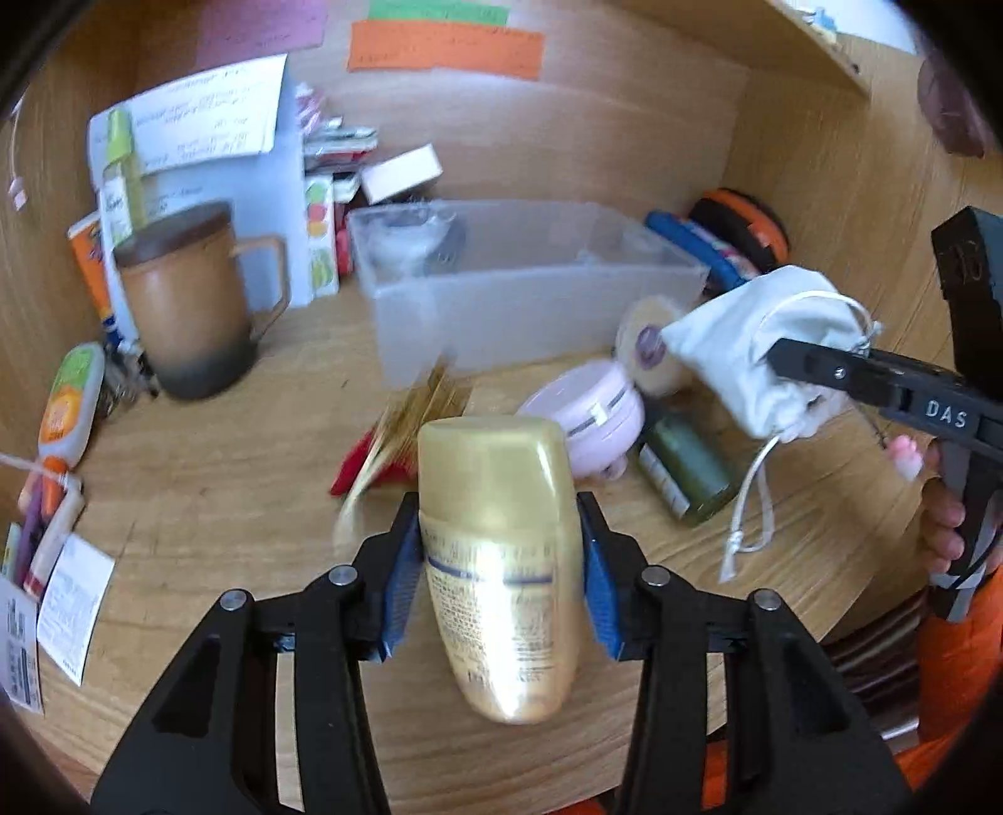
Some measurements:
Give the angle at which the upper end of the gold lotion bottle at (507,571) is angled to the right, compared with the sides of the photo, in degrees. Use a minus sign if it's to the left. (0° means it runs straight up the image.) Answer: -4
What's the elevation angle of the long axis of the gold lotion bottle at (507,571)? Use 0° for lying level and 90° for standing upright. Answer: 47 degrees.
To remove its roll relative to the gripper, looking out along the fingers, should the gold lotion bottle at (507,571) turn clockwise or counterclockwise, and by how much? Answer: Turn it 5 degrees CW.
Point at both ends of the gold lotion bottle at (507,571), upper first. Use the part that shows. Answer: (495,414) and (519,724)
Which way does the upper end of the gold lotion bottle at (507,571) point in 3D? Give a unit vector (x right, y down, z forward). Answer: (-0.07, -1.00, -0.02)
